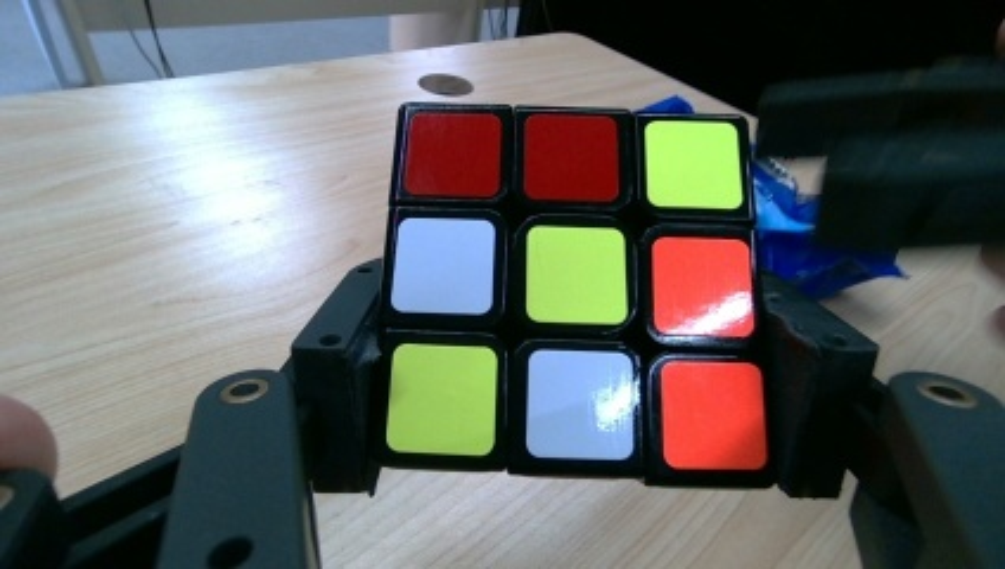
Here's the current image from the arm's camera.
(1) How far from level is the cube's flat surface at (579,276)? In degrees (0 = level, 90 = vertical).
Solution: 36°
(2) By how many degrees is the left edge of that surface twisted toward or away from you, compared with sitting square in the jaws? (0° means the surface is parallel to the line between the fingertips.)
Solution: toward by 2°
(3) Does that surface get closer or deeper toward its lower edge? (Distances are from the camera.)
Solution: closer
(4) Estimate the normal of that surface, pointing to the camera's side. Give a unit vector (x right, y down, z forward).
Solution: (0.04, -0.21, -0.98)
